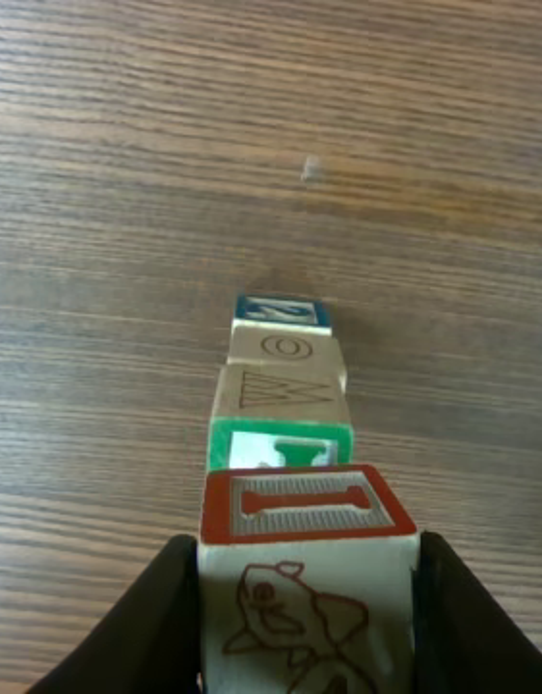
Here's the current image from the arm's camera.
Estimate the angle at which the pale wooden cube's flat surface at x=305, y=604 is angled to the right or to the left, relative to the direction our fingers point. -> 6 deg to the right
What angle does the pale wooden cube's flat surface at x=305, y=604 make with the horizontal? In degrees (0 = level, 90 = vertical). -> 18 deg
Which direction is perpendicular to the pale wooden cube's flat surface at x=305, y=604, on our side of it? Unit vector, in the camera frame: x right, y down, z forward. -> (0.04, 0.04, -1.00)
